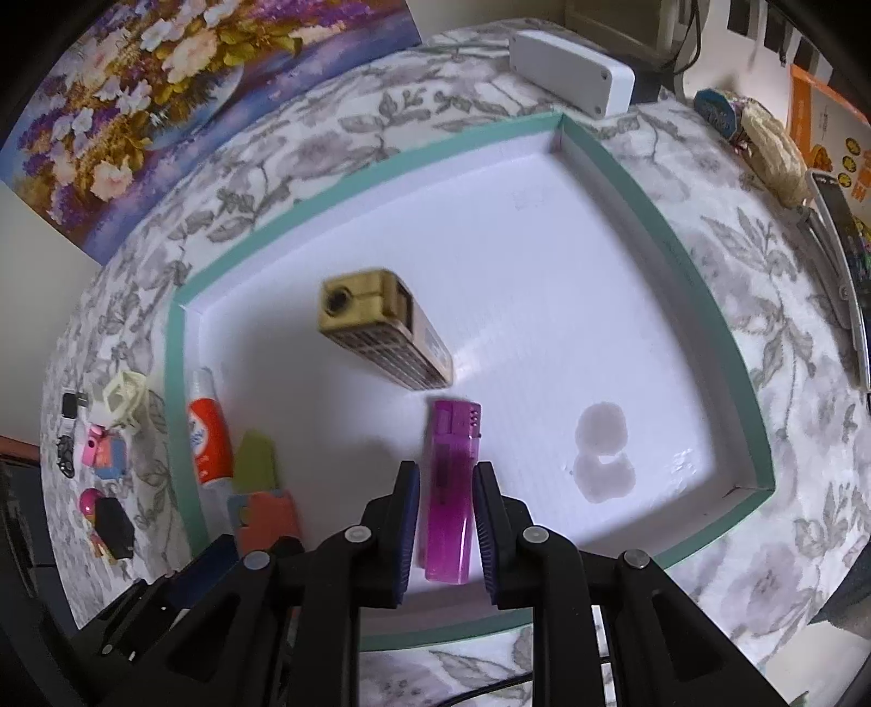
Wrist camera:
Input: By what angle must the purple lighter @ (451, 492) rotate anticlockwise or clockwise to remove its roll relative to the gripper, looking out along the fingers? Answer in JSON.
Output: {"turn": "anticlockwise", "degrees": 4}
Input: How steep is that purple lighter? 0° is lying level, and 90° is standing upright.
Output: 1 degree
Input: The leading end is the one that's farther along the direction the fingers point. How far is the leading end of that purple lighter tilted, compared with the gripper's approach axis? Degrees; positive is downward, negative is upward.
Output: -65
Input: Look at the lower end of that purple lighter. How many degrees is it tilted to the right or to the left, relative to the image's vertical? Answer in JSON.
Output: {"direction": "left", "degrees": 4}
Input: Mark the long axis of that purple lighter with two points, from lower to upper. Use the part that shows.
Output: (443, 583) and (457, 400)
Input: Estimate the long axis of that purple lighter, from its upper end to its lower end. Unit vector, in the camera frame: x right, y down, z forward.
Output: (-0.07, 0.96, -0.26)
